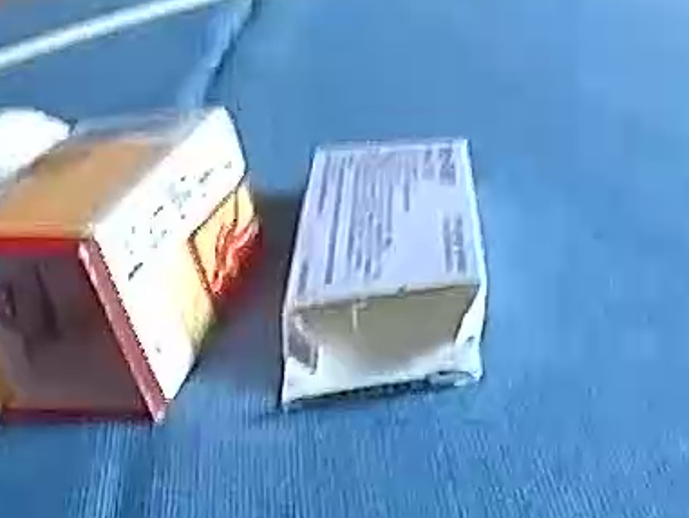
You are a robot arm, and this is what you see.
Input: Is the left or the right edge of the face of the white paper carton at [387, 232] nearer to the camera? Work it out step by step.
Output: Normal (right, down, forward): x=-0.17, y=-0.88, z=-0.44
Result: Right.
